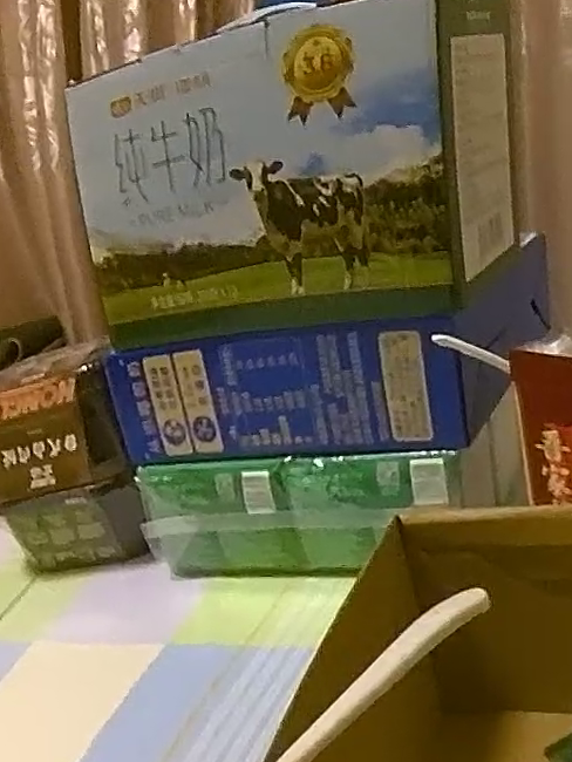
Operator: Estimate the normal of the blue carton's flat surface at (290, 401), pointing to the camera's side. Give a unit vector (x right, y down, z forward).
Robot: (-0.46, 0.38, -0.80)
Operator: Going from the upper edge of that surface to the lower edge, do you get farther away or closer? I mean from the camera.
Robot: farther away
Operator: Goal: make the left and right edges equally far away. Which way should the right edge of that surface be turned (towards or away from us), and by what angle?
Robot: turn it away from us by 30 degrees
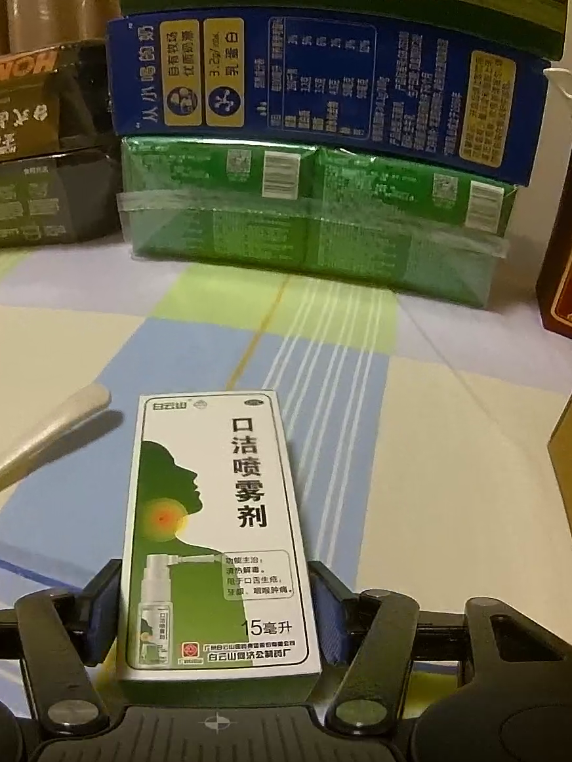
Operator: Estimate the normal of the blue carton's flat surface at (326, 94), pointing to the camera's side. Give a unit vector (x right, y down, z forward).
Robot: (-0.19, 0.60, -0.78)
